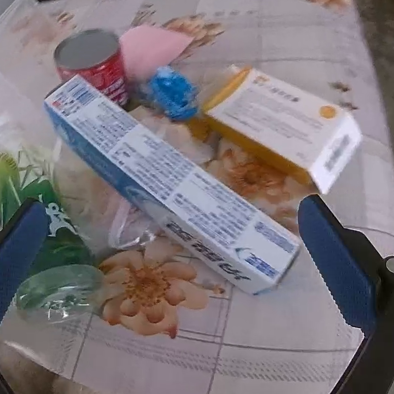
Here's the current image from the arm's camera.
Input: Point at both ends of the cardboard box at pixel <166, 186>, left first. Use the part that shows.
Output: <56, 87> and <281, 277>
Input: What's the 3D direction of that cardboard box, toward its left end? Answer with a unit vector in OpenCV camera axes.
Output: x=-0.77, y=-0.63, z=0.11
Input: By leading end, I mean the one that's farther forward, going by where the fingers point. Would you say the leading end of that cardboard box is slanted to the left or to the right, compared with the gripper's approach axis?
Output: Left
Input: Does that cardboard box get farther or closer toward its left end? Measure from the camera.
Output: Farther
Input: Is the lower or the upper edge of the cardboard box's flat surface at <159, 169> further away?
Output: Upper
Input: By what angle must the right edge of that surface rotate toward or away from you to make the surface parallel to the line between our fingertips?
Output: Turn it toward me by 1°
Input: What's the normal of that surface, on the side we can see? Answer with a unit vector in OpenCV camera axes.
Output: x=0.09, y=-0.33, z=-0.94
